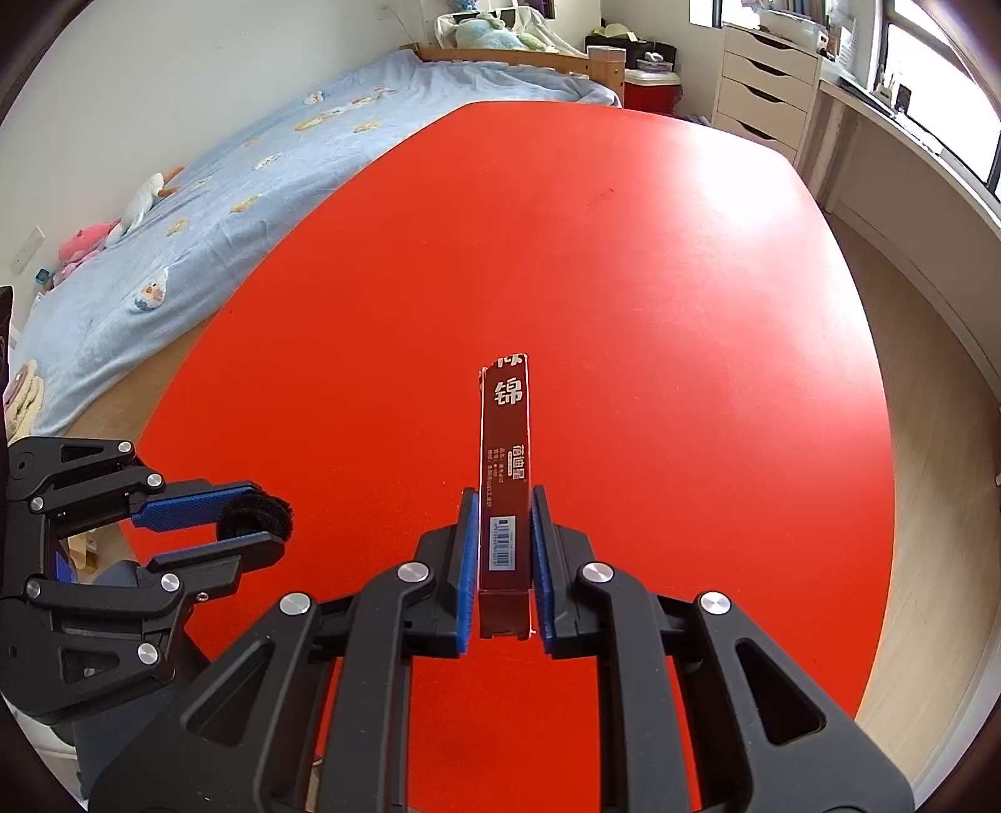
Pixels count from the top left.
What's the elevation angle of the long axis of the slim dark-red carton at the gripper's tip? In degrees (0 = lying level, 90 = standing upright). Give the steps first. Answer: Ends: upper column 507, row 353; lower column 505, row 640
Axis, lower to upper (right, down, forward): (0.01, -0.86, 0.51)
Up: (-0.11, -0.50, -0.86)
Result: 0 degrees
